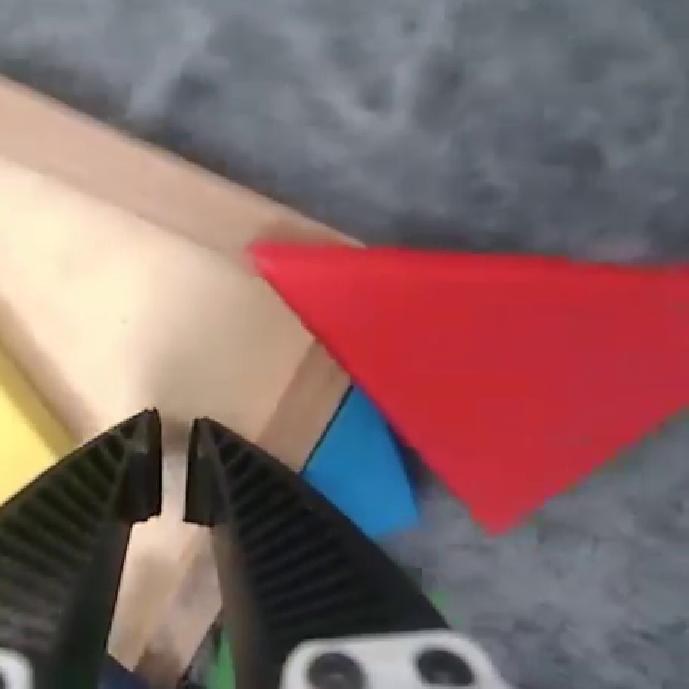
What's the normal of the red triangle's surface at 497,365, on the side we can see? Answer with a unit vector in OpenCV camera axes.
[0.16, 0.42, -0.89]

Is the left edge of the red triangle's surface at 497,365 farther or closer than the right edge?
Closer.

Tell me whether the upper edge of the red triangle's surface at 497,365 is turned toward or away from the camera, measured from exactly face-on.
Toward.

